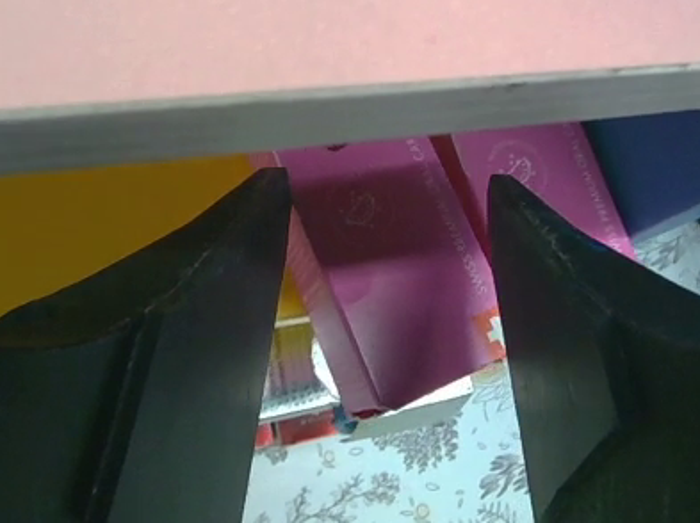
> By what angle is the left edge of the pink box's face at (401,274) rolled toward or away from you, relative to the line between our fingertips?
toward by 17°
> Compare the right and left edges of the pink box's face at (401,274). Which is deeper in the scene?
right
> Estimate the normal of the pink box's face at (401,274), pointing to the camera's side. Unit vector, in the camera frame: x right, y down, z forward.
x=0.24, y=-0.17, z=-0.96
